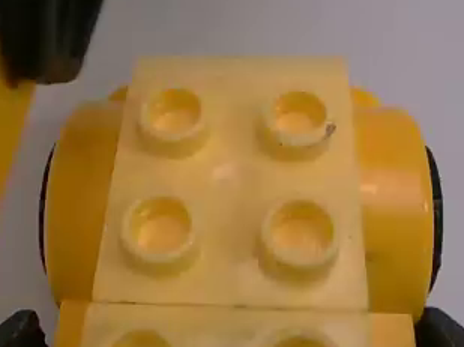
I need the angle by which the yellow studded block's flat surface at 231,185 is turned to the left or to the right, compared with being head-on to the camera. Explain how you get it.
Normal (right, down, forward): [-0.02, -0.44, -0.90]
Result: 2° left
